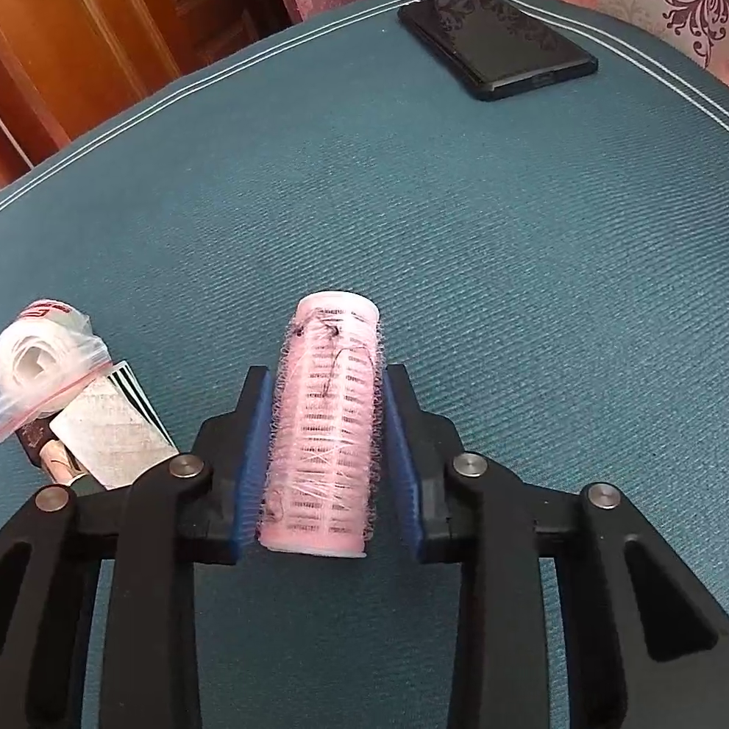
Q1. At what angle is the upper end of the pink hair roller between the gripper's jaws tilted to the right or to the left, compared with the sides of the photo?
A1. 4° to the right

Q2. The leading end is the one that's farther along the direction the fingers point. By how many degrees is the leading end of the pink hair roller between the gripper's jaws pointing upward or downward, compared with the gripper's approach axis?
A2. 39° upward

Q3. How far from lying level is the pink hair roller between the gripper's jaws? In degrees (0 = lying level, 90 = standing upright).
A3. 3°

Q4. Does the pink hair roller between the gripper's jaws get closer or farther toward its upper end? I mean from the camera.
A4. Farther

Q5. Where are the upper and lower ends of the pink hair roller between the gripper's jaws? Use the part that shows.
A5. (334, 291) and (314, 555)

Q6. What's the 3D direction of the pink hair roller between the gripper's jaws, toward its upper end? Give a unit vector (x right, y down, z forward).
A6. x=0.03, y=-0.92, z=0.40

